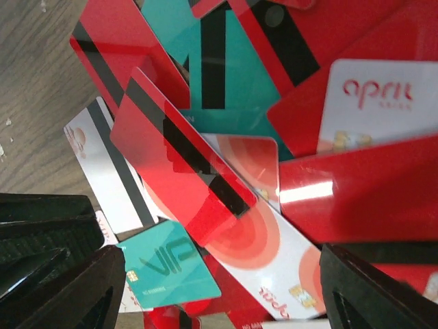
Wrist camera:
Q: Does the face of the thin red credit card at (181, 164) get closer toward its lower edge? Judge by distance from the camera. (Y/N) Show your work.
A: Normal (right, down, forward): (-0.56, 0.37, -0.74)
Result: N
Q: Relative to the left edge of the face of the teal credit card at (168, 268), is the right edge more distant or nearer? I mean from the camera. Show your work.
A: Normal (right, down, forward): (-0.50, 0.28, -0.82)
Result: nearer
